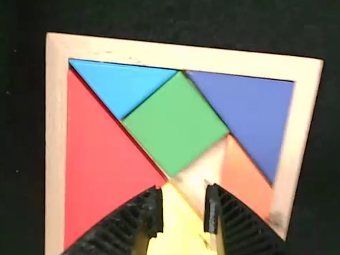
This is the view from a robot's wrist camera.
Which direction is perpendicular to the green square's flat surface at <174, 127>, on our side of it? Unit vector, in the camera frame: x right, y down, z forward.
(-0.07, 0.10, -0.99)
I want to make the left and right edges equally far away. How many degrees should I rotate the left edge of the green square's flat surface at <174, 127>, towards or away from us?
Turn it towards us by 3°.
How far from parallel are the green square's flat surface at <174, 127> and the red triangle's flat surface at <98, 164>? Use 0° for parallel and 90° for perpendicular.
2°.
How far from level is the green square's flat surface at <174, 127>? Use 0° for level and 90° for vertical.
2°.
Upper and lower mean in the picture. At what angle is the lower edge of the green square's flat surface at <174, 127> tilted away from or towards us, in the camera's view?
Away by 6°.
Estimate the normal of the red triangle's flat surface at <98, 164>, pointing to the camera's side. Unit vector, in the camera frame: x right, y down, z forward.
(-0.05, 0.13, -0.99)
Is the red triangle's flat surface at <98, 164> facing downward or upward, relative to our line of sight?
Down.
